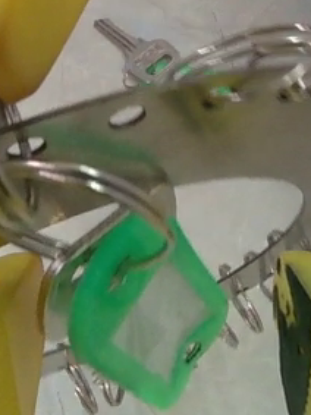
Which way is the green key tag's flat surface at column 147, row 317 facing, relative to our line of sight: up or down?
Down.
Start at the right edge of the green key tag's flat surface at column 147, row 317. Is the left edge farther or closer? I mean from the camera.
Closer.
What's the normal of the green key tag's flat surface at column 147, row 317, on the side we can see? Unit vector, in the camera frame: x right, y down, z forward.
(0.64, 0.45, -0.63)
